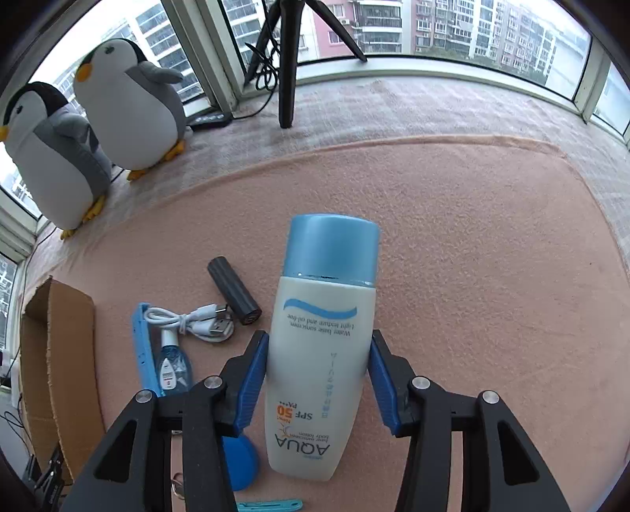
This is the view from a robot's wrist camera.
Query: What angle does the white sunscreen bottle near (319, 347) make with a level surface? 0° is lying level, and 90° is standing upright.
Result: 16 deg
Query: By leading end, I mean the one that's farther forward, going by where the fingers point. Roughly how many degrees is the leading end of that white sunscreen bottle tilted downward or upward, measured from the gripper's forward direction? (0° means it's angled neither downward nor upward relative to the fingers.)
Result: up by 70 deg
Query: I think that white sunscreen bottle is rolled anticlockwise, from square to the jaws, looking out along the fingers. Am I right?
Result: nope
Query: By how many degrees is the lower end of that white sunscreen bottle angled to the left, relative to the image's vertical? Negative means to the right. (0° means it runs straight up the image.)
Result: 9
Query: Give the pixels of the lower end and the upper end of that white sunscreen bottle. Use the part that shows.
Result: (296, 477) and (339, 215)
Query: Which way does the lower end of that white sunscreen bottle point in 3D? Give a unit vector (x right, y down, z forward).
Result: x=-0.15, y=0.98, z=-0.15
